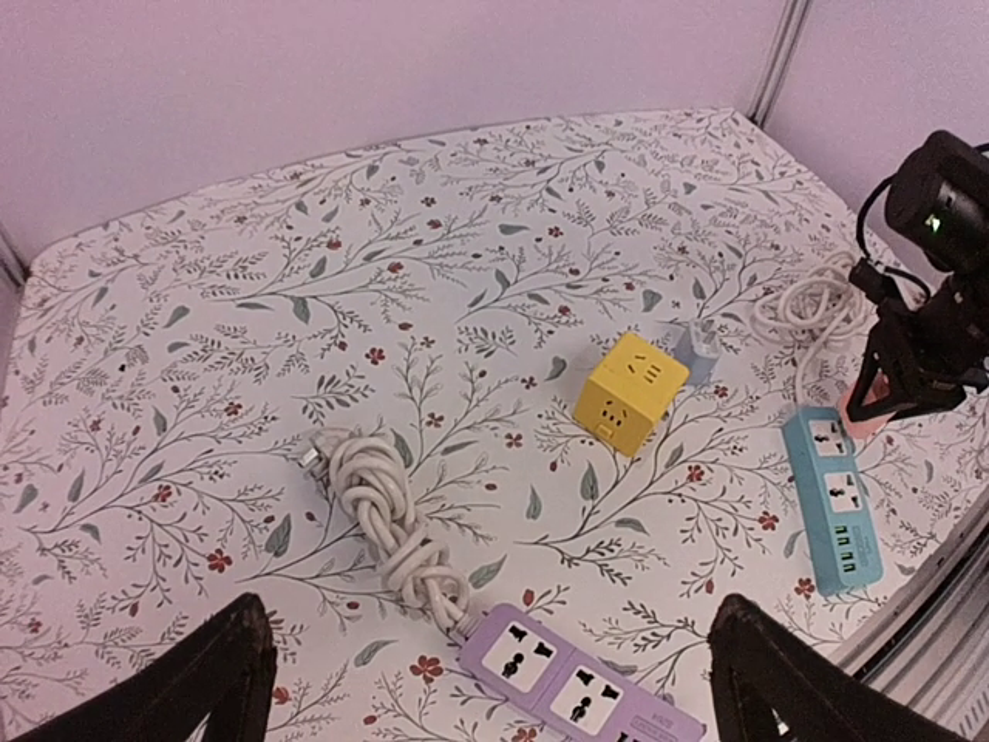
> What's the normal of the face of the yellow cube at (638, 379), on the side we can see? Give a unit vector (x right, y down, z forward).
x=0.06, y=-0.56, z=-0.82
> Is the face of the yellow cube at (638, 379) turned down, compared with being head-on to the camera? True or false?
false
